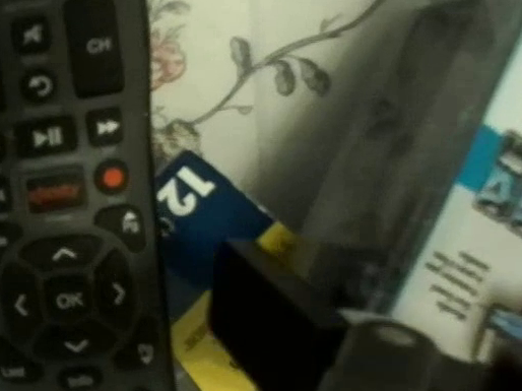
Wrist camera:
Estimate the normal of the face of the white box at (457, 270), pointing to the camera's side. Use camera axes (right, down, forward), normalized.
(0.55, 0.14, -0.82)
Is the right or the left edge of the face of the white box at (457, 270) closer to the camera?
left
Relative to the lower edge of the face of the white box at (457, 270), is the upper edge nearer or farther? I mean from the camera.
nearer
